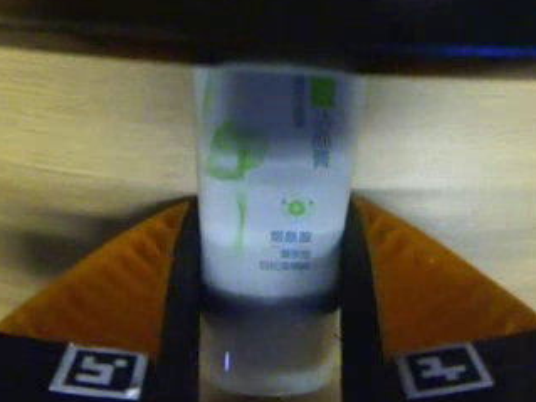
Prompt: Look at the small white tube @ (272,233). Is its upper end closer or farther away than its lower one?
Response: Closer.

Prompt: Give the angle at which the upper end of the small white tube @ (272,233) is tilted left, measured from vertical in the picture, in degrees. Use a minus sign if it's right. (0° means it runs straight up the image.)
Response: 0

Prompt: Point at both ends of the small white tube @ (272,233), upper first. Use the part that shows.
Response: (272,68) and (274,394)

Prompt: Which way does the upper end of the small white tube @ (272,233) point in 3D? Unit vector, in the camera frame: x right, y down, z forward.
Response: [0.00, -0.92, -0.39]

